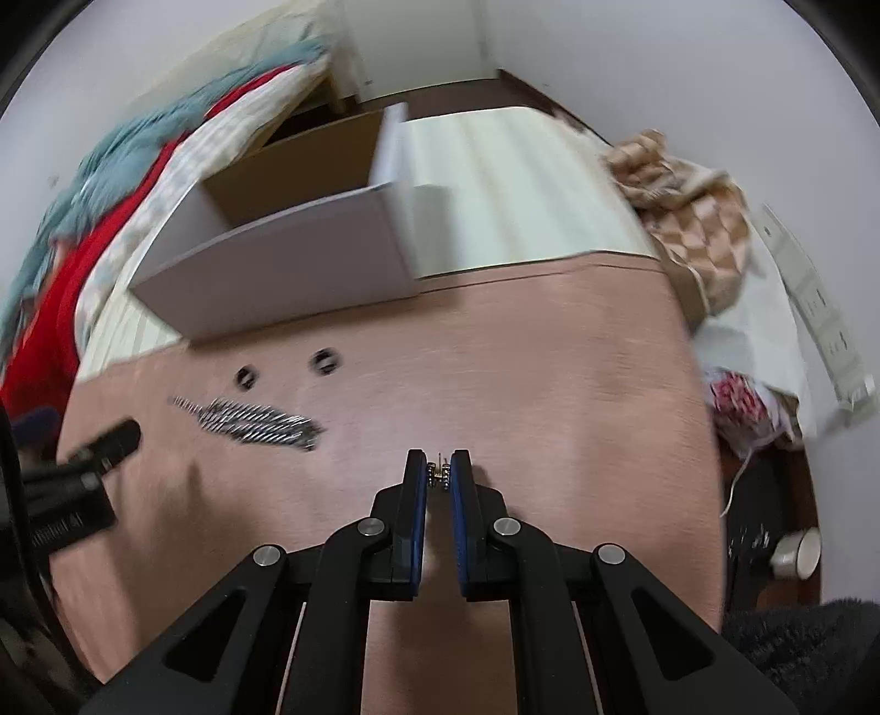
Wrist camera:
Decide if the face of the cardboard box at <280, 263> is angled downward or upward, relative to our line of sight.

down

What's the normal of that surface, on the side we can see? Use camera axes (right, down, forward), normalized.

x=0.06, y=0.86, z=-0.50

